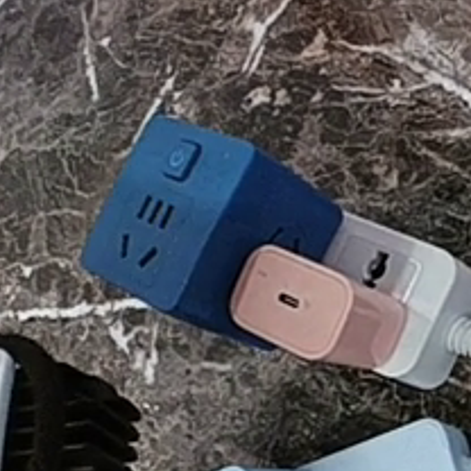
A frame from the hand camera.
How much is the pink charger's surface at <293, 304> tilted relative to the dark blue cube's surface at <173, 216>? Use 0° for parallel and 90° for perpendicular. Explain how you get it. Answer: Normal (right, down, forward): (-0.56, -0.23, -0.79)
Other normal: (-0.60, -0.33, -0.73)
Result: 7 deg.
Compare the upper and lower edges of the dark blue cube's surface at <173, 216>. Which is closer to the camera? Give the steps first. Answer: Normal (right, down, forward): (-0.60, -0.33, -0.73)
Result: Lower.
